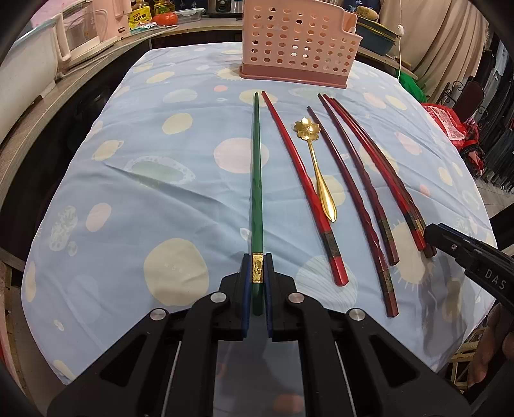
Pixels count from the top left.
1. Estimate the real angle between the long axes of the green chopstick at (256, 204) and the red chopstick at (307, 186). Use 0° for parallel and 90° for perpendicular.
12°.
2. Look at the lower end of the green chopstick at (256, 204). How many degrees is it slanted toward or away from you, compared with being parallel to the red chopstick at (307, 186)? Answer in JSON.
{"direction": "toward", "degrees": 4}
